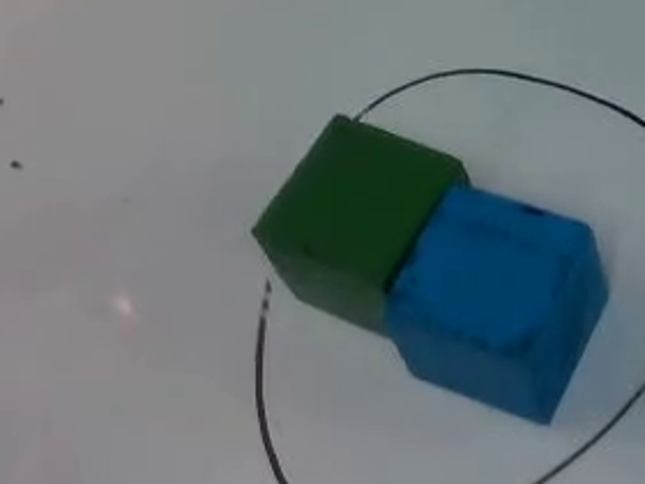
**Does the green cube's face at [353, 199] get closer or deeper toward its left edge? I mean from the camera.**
deeper

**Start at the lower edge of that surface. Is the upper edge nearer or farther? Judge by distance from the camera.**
farther

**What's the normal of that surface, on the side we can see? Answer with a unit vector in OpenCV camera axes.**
x=-0.26, y=-0.49, z=-0.83

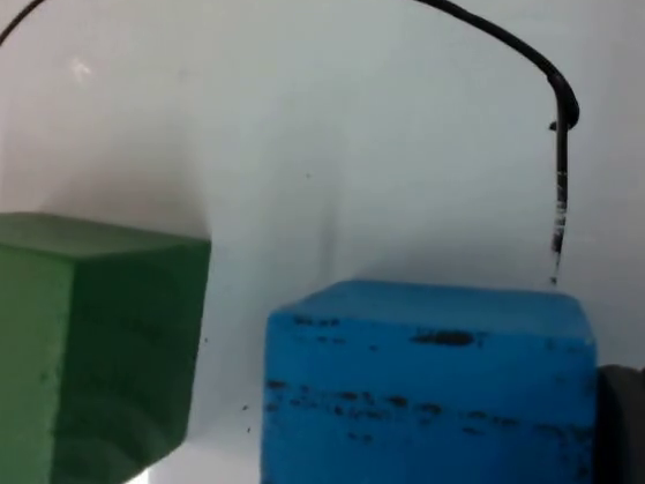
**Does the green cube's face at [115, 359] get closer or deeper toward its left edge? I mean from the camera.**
closer

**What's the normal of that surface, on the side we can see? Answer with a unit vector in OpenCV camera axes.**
x=0.94, y=0.14, z=-0.32

